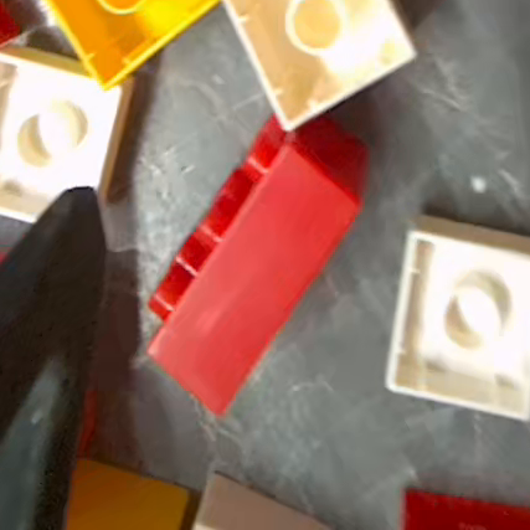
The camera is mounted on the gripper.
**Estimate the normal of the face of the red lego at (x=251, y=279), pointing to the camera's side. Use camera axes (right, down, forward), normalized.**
[-0.15, 0.39, -0.91]

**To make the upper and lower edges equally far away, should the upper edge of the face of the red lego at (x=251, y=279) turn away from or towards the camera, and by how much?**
turn it 24° away from the camera

